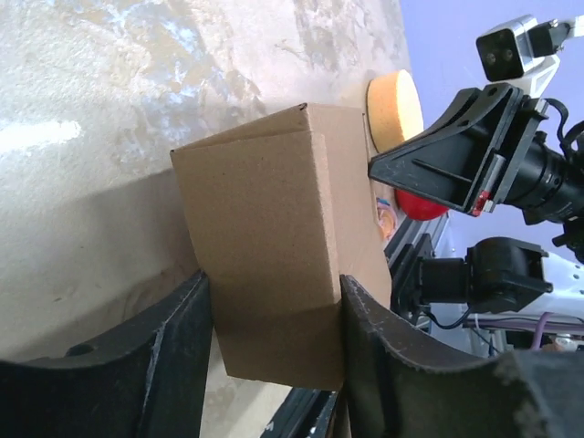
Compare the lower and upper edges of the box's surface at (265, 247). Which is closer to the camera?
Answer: the upper edge
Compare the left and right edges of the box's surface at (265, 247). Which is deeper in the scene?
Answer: the left edge
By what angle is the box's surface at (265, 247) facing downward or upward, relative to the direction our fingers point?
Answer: upward by 31°
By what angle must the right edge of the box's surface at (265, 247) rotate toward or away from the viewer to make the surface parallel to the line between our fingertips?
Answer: turn it away from the viewer by 18°
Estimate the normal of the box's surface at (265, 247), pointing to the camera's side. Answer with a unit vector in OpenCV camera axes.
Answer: x=-0.31, y=0.27, z=-0.91
